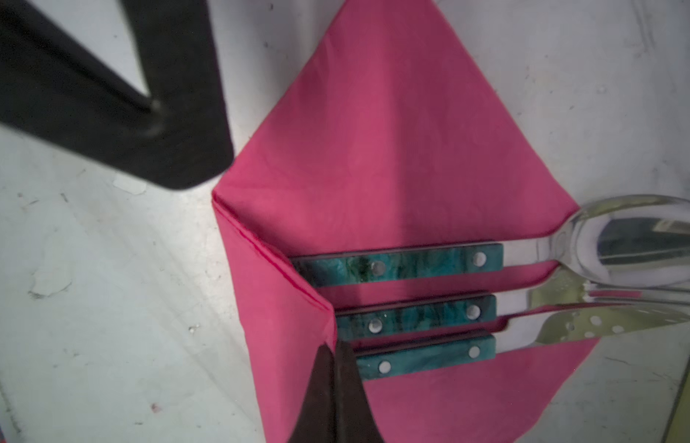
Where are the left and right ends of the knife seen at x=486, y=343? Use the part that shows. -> x=357, y=368 and x=680, y=305
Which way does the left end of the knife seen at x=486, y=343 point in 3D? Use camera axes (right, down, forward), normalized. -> [-0.98, 0.11, -0.17]
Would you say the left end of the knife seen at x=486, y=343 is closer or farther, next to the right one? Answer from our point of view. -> closer
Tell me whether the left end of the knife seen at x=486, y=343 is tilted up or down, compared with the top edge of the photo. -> down
